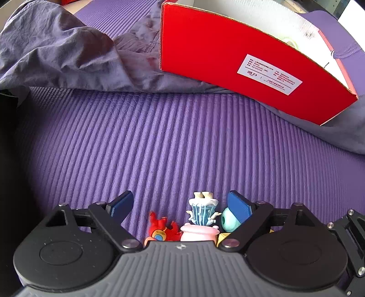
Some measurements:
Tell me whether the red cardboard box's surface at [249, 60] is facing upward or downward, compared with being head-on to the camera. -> down
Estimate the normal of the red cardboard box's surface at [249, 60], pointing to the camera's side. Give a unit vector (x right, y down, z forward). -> x=-0.25, y=0.92, z=-0.31
